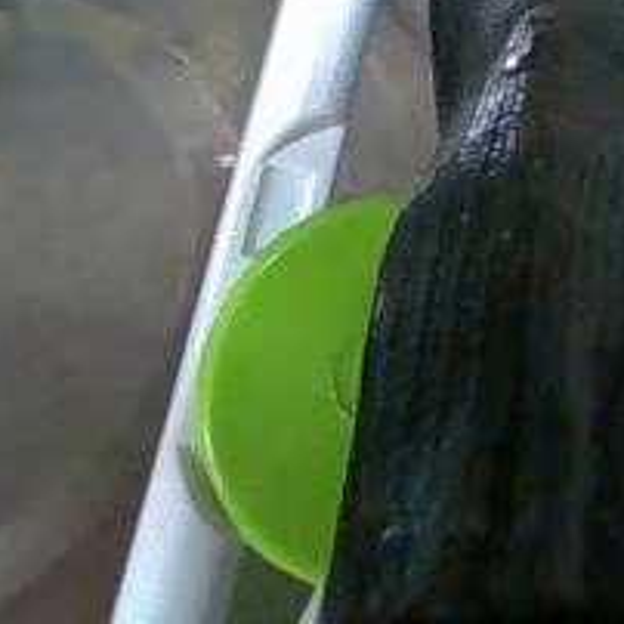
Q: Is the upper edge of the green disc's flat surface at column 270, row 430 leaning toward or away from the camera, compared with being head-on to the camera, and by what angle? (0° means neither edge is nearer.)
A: 2° away
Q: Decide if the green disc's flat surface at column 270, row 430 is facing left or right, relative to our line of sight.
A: left
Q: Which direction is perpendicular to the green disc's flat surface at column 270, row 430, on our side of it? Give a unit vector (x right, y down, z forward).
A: [-0.55, -0.10, -0.83]
